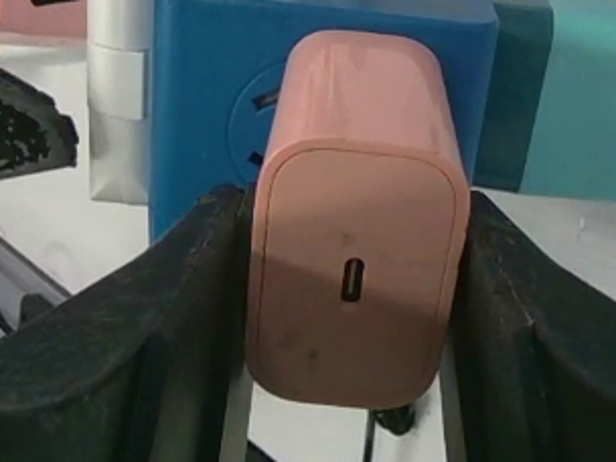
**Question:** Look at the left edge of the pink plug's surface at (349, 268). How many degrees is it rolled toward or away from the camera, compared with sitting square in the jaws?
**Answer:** 0°

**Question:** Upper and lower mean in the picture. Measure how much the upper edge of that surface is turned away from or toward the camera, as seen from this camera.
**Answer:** 28° toward

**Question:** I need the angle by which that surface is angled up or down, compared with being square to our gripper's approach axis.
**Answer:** 33° up

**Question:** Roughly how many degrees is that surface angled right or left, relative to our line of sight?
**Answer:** 1° left

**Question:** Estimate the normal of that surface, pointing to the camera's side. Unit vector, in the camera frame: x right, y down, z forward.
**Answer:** (-0.06, 0.44, -0.90)

